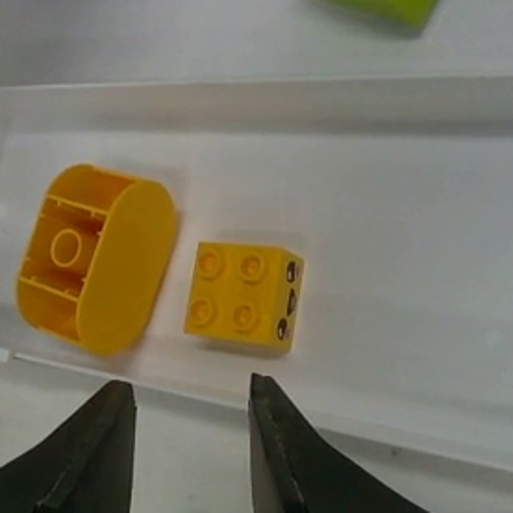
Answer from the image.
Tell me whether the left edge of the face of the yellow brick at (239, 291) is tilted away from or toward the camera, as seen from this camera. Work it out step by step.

Normal (right, down, forward): [-0.43, -0.20, -0.88]
Result: Away from the camera

